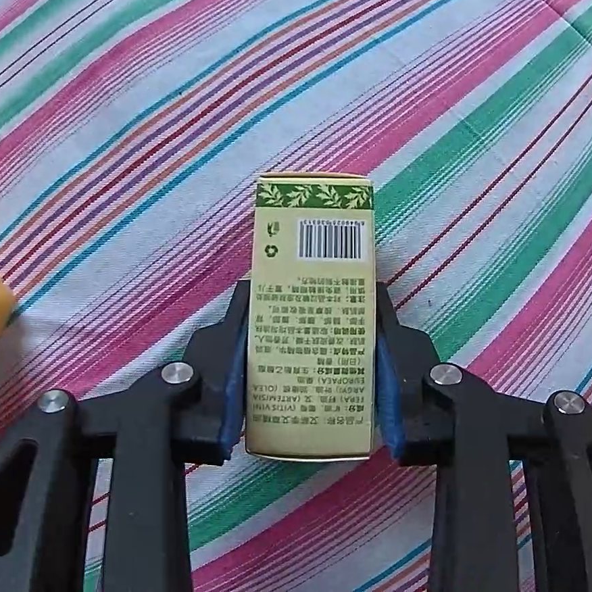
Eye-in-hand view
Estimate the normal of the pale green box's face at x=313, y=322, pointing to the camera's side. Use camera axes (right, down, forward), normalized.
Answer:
[-0.07, -0.12, -0.99]
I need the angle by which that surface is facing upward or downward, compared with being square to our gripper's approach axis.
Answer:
37° up
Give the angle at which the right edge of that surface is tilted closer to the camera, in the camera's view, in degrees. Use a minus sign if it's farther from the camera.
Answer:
1
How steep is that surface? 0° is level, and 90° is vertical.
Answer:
4°
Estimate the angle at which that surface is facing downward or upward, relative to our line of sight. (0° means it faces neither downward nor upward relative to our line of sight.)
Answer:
3° up
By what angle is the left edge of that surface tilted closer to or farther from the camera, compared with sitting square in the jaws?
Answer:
2° farther
